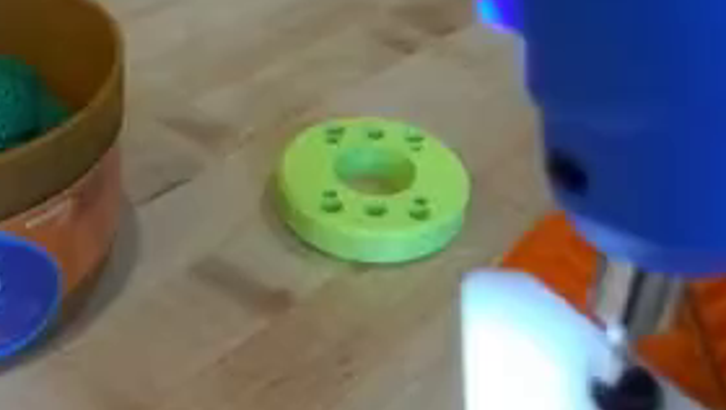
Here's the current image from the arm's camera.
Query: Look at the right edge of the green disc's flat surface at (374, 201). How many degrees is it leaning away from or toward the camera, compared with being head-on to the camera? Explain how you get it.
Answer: Normal (right, down, forward): [0.07, -0.75, -0.65]
Result: away by 7°
